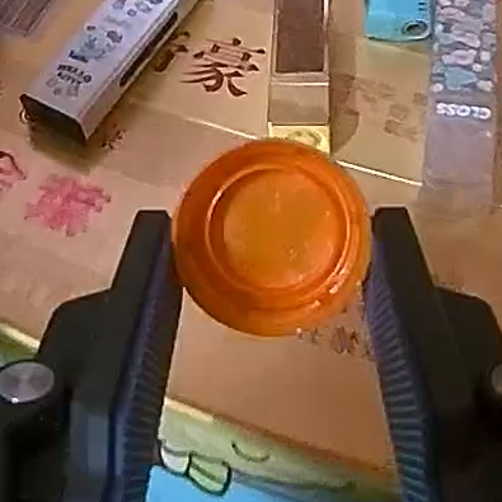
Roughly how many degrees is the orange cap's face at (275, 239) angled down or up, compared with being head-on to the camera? 13° up
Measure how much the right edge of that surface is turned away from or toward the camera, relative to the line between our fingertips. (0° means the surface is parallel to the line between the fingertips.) 0°
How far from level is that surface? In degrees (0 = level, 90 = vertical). 14°
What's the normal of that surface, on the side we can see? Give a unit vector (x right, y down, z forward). x=-0.02, y=-0.20, z=-0.98
